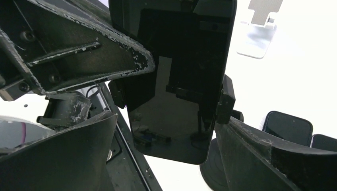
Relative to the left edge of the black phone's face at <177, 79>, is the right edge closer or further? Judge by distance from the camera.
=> Closer
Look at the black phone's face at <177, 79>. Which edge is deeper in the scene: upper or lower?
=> The lower edge
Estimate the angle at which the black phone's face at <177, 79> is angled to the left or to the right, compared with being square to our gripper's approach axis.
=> 14° to the left
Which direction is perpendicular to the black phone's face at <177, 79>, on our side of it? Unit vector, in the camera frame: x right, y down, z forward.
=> [-0.22, 0.51, -0.83]
